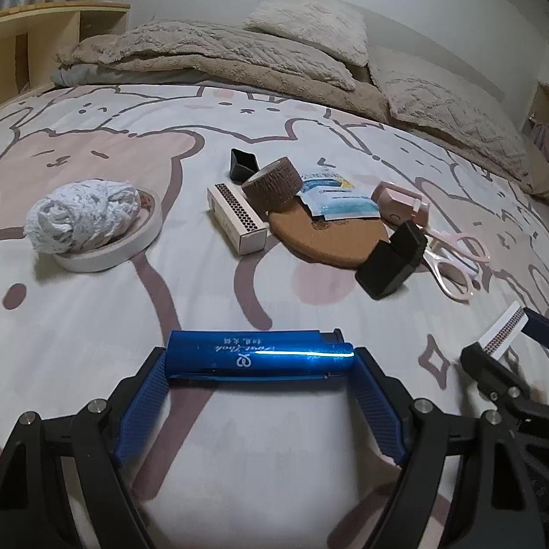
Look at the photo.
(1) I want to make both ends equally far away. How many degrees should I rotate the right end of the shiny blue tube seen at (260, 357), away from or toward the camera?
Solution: Turn it 2° toward the camera.
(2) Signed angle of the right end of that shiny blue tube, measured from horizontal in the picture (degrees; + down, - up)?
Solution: 1
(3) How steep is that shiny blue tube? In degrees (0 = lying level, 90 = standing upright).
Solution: 6°.
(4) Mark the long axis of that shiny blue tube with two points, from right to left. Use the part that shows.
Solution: (354, 355) and (166, 353)
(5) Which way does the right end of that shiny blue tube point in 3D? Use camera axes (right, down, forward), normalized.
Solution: [1.00, 0.02, 0.09]
